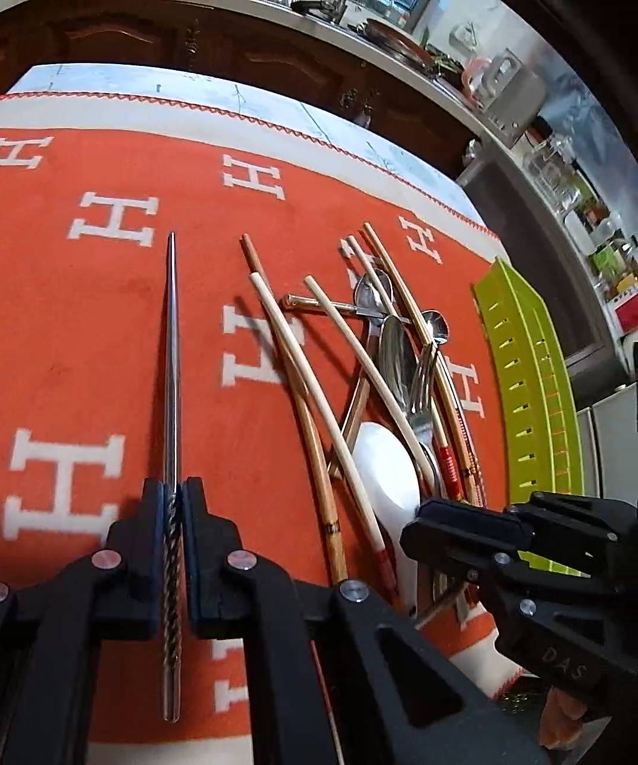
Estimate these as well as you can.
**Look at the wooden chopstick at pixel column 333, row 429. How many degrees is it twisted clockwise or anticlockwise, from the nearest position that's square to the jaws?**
26° anticlockwise

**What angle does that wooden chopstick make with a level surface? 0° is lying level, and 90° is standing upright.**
1°

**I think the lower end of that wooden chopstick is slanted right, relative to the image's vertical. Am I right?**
yes

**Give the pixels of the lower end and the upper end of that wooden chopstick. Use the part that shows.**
column 392, row 594 and column 251, row 273

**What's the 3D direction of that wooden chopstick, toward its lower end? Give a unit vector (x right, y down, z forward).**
(0.45, 0.89, -0.08)

